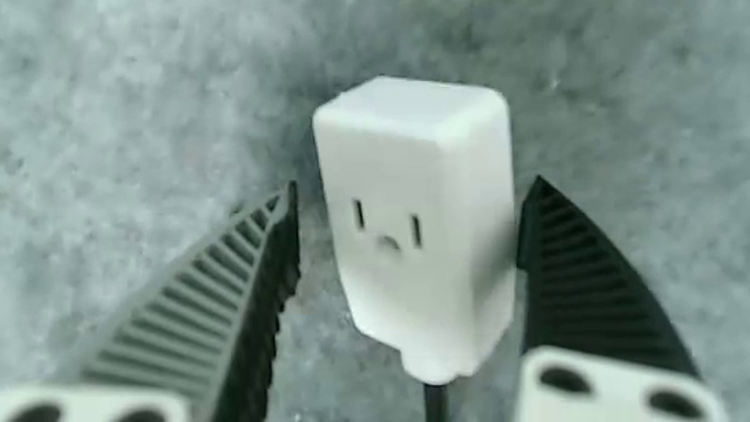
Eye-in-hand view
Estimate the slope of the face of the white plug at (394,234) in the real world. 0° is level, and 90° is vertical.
39 deg
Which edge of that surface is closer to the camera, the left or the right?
right
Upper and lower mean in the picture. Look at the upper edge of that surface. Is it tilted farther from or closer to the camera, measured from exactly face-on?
closer
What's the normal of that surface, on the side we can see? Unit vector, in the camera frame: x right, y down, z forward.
x=-0.51, y=0.54, z=-0.68
